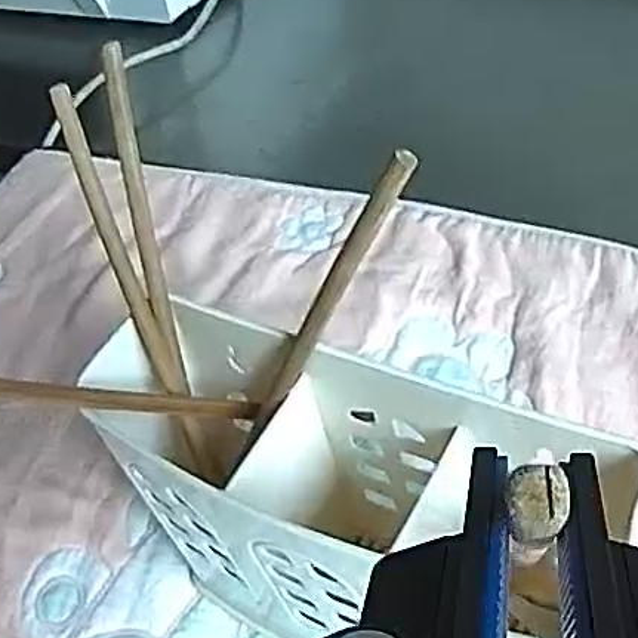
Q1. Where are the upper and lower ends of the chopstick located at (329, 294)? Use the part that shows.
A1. (409, 151) and (252, 438)

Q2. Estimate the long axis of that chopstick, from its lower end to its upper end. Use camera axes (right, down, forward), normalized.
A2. [0.37, -0.67, -0.64]

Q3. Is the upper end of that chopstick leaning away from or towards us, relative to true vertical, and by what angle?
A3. 4 degrees towards.

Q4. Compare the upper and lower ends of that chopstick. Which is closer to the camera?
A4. Upper.

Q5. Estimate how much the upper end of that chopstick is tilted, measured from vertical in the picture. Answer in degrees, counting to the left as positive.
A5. -29

